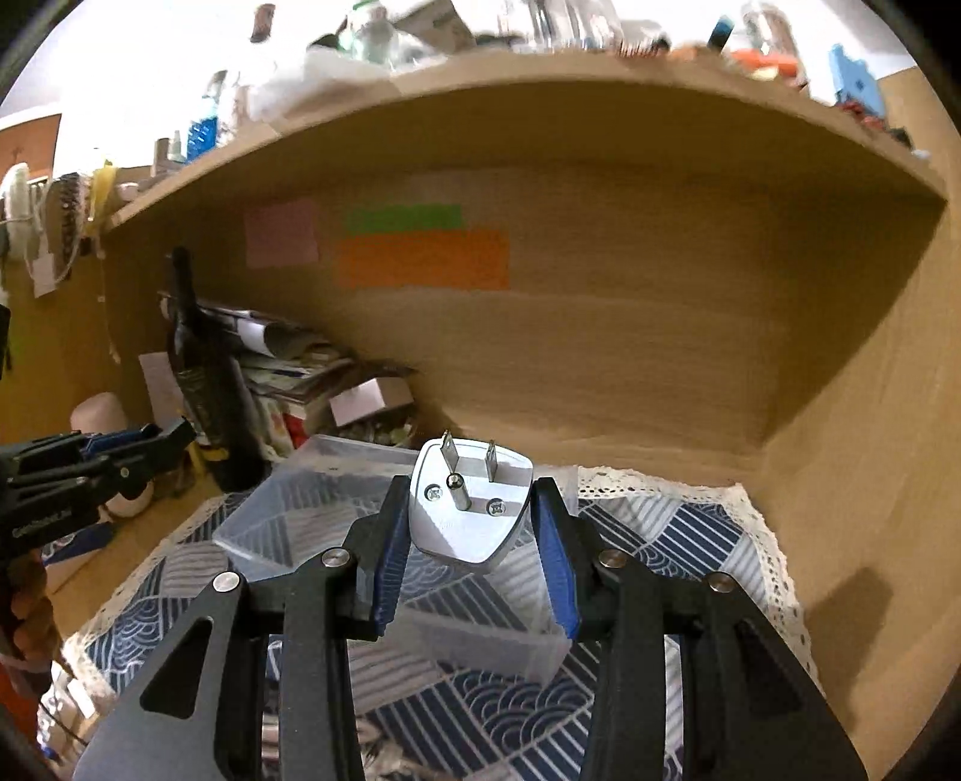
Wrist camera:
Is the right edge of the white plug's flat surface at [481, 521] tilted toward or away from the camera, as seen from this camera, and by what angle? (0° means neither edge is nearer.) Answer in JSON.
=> {"direction": "away", "degrees": 1}
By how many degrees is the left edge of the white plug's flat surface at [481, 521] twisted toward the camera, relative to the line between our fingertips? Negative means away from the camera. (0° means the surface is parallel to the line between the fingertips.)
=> -1
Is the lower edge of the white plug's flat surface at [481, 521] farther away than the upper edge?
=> no
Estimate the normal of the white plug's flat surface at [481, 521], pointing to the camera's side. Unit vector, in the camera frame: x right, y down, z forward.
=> (0.01, -0.50, -0.87)
